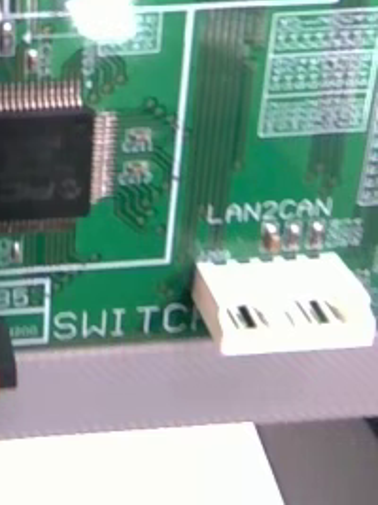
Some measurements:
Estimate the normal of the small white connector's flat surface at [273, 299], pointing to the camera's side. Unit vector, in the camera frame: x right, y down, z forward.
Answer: x=0.28, y=-0.32, z=-0.90
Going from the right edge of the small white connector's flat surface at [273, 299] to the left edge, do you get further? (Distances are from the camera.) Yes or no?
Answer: No.
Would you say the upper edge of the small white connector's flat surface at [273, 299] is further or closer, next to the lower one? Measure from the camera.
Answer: Further.
